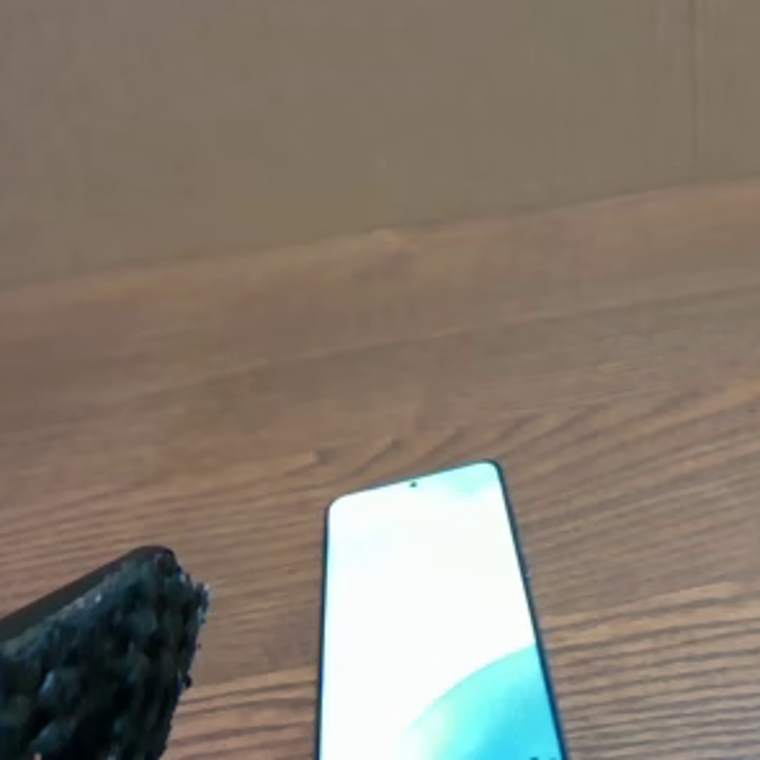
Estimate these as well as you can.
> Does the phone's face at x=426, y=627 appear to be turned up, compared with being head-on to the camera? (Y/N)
Y
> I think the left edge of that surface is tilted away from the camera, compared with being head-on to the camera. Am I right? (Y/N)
Y
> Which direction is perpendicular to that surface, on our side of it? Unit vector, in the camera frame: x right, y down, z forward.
(-0.24, -0.81, -0.53)
